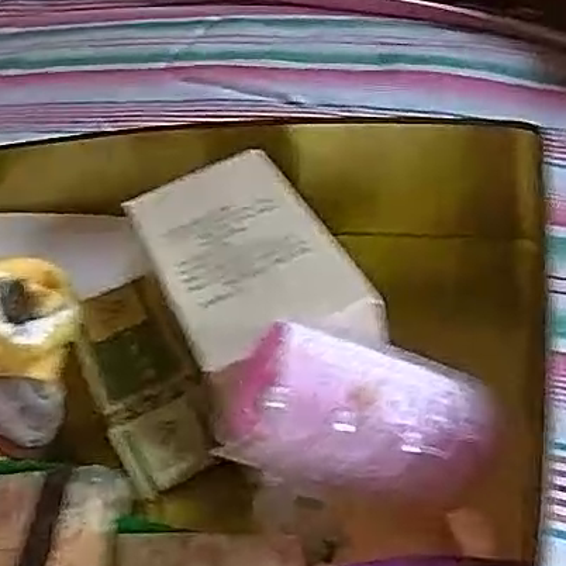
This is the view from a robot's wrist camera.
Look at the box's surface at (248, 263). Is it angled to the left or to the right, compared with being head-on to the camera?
To the left
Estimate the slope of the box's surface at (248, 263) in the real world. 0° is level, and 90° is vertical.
2°
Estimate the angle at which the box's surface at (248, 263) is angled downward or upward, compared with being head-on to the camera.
51° upward
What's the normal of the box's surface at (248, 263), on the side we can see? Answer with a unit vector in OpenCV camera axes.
(-0.19, -0.74, -0.64)
